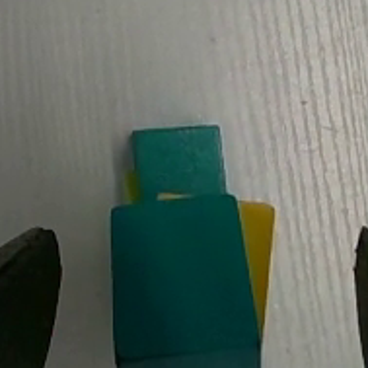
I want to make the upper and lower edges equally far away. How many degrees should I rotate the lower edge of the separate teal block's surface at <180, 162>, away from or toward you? turn it 2° toward me
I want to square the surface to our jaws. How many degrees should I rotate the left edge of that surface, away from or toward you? turn it 1° away from me
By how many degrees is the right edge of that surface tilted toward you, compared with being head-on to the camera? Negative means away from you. 3
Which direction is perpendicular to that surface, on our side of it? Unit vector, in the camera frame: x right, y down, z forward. x=-0.05, y=0.06, z=-1.00
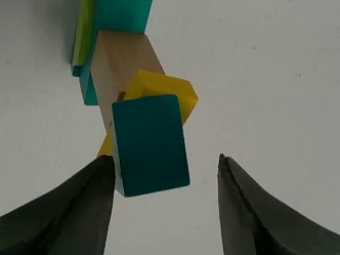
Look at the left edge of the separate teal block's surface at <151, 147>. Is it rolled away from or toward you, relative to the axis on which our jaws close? toward
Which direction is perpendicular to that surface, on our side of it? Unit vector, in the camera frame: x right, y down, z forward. x=0.14, y=-0.01, z=-0.99
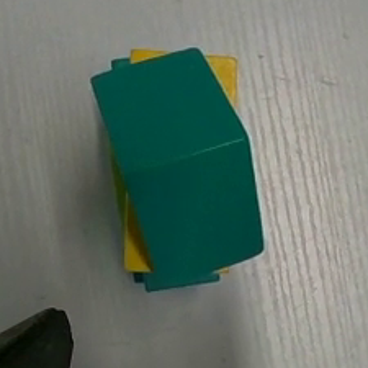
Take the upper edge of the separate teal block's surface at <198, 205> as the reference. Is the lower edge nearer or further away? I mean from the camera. further away
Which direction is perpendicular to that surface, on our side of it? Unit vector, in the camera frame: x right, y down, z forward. x=0.14, y=0.58, z=-0.80
